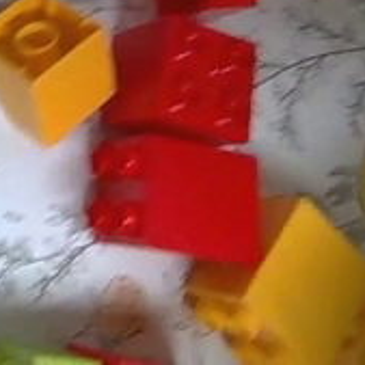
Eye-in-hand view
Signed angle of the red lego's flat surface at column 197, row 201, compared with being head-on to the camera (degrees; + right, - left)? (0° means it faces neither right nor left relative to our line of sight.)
32
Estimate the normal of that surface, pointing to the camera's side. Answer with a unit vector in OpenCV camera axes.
x=0.52, y=-0.02, z=-0.85
